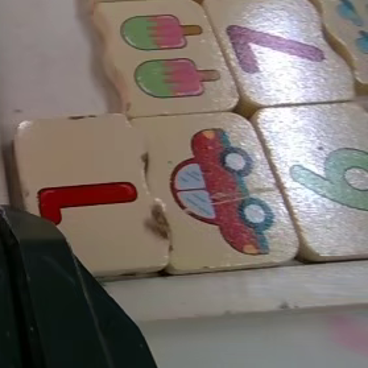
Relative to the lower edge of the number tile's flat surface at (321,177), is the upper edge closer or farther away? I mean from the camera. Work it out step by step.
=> Normal (right, down, forward): (0.36, -0.45, -0.82)
Result: farther away
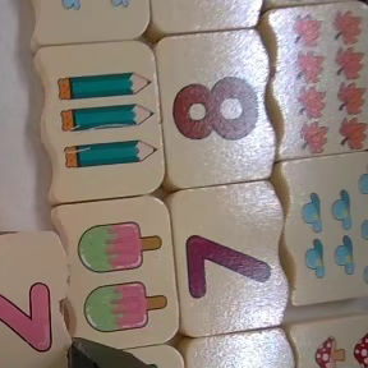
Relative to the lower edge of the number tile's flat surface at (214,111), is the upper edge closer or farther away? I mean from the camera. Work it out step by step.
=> Normal (right, down, forward): (0.47, -0.15, -0.87)
Result: farther away
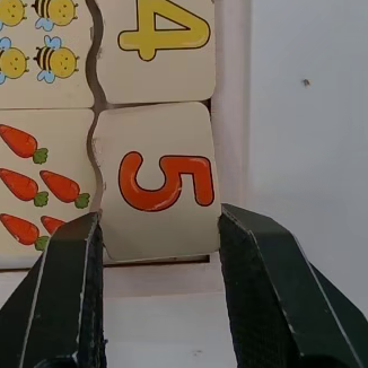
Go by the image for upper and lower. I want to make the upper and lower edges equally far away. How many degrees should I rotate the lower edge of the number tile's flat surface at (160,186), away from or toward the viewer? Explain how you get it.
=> Normal (right, down, forward): (0.04, -0.13, -0.99)
Result: turn it 7 degrees away from the viewer
